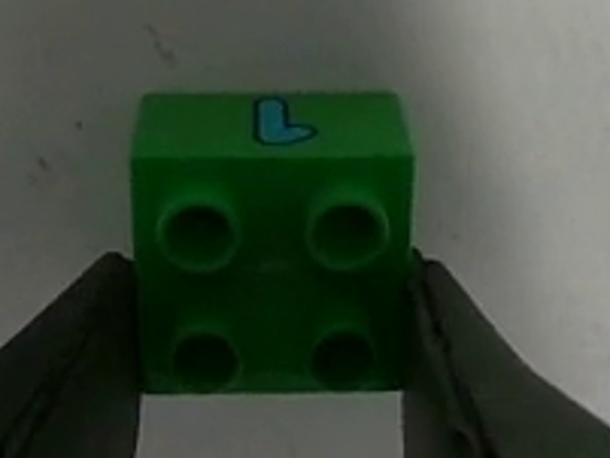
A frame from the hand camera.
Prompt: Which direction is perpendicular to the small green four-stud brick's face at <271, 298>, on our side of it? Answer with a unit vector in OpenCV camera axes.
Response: (0.03, 0.42, -0.91)

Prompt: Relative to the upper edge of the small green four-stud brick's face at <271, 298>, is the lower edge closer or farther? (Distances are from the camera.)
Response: farther

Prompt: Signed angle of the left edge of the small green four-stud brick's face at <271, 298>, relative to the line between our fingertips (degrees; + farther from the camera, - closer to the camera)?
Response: -3

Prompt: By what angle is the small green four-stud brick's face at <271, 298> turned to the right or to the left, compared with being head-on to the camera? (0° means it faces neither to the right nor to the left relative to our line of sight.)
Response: 0 deg

